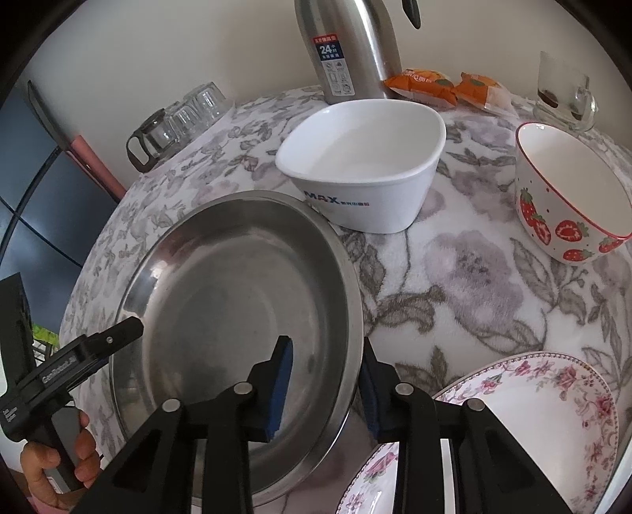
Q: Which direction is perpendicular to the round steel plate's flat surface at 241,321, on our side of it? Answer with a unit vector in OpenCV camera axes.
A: (-0.32, -0.50, -0.81)
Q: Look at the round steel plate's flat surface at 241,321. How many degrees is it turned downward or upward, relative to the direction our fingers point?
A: 41° up.
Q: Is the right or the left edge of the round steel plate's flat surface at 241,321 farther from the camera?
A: Left.
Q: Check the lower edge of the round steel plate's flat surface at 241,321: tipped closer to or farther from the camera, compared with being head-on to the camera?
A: Closer.
